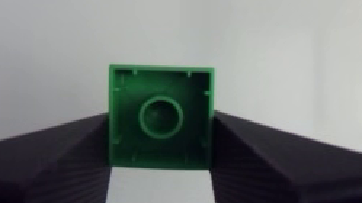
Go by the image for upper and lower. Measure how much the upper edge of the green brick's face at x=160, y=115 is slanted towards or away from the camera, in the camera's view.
8 deg towards.

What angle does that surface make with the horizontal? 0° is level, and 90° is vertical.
8 deg.

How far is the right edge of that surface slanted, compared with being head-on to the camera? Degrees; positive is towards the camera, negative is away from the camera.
0

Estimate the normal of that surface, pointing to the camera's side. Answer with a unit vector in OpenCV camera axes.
[0.07, 0.09, -0.99]

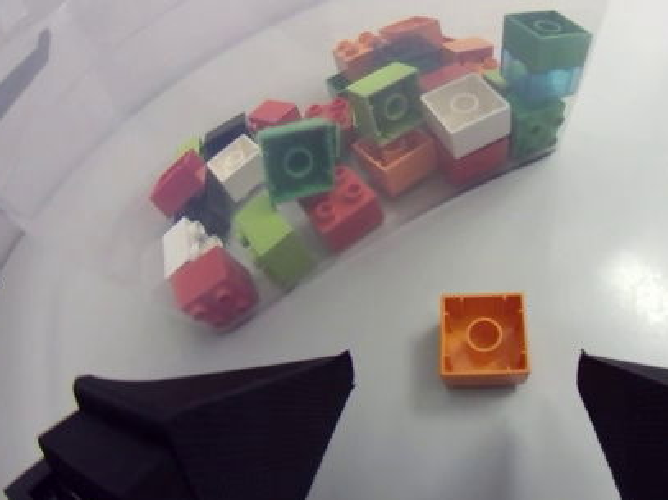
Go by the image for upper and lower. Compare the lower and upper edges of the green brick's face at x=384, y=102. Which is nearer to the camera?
Upper.

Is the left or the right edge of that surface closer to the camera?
Left.

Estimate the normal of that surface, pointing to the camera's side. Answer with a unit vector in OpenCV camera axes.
[0.38, 0.75, -0.54]

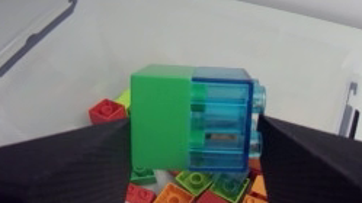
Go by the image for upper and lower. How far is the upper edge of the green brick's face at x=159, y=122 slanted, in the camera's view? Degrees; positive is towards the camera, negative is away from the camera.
14

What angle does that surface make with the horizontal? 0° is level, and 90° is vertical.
48 deg.

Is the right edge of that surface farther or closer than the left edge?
Closer.

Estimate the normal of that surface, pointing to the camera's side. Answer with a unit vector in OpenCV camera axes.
[-0.11, 0.18, -0.98]

